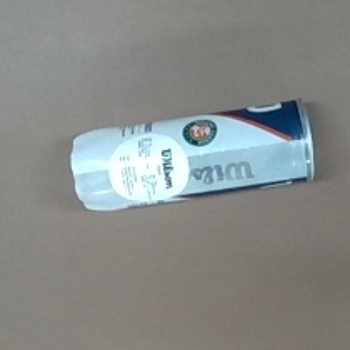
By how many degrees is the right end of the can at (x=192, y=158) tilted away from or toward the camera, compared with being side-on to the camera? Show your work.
Ends: right (x=312, y=141); left (x=72, y=174)
Axis, left to right (right, down, forward): (0.99, -0.14, -0.05)
Result: 1 degree toward
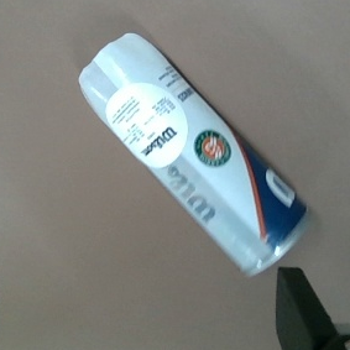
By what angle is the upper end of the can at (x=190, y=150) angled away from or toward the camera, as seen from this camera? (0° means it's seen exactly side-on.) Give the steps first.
Ends: upper (x=98, y=52); lower (x=285, y=252)
Axis, lower to upper (right, down, forward): (-0.68, -0.73, -0.06)
Result: 3 degrees toward
